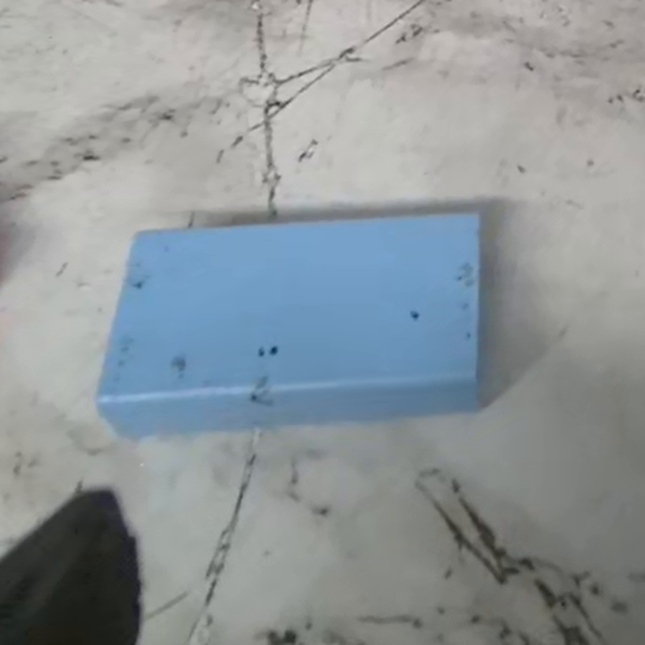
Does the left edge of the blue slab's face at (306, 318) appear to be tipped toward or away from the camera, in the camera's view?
Away.
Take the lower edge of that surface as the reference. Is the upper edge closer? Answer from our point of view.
No.
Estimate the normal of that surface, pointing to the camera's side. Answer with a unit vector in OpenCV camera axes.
x=-0.22, y=-0.40, z=-0.89
